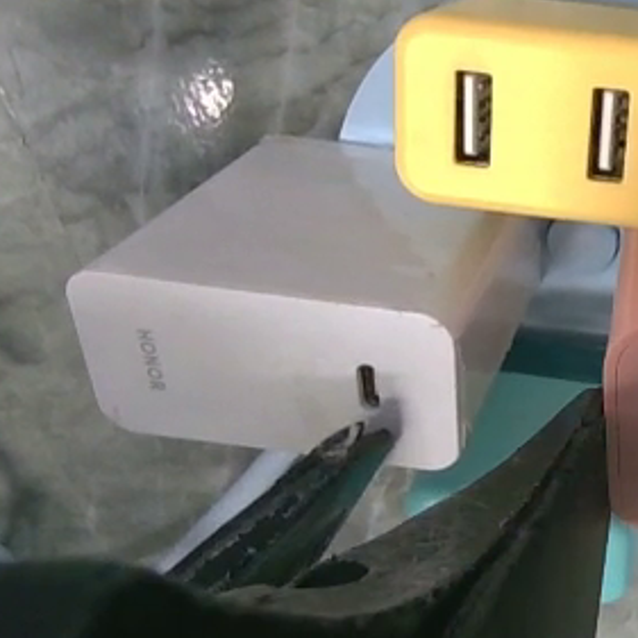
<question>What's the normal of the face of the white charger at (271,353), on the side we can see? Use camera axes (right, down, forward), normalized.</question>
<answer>(-0.42, 0.49, -0.77)</answer>
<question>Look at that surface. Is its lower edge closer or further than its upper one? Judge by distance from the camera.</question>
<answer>further</answer>
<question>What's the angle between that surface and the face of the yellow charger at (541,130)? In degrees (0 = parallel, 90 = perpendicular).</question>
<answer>7°</answer>
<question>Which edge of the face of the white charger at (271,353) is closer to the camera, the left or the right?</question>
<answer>right</answer>
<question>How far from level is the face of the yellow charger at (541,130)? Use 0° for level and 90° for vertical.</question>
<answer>9°</answer>
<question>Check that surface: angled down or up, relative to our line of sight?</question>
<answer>down</answer>
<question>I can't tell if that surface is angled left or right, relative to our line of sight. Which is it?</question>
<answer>left</answer>
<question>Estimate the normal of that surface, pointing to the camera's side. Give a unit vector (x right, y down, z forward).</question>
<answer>(-0.39, 0.39, -0.83)</answer>
